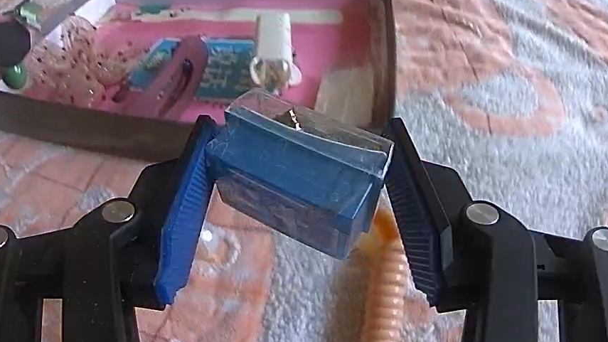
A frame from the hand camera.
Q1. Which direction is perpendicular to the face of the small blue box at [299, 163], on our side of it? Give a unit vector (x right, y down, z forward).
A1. x=-0.04, y=-0.45, z=-0.89

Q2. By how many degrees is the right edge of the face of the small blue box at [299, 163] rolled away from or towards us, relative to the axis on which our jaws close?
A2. Towards us by 3 degrees

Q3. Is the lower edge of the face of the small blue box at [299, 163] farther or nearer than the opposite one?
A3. Nearer

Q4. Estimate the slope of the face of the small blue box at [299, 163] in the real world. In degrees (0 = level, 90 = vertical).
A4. 16 degrees

